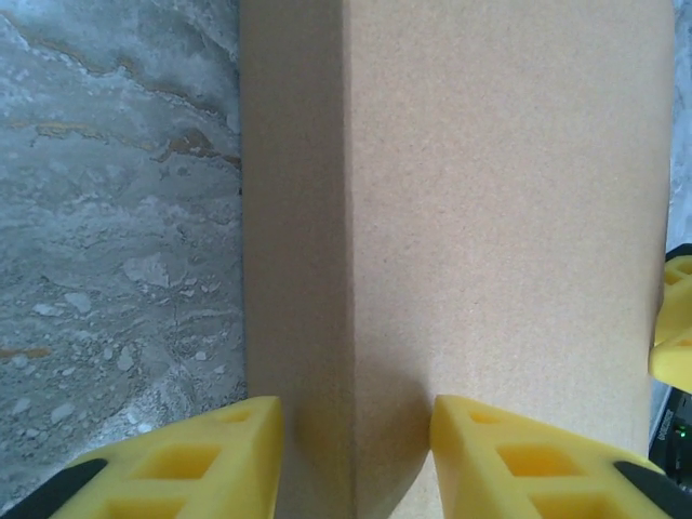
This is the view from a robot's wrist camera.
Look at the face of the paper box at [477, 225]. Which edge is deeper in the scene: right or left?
right

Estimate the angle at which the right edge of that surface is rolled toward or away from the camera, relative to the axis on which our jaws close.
40 deg away

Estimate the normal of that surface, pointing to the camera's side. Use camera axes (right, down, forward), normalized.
x=0.62, y=0.02, z=-0.79

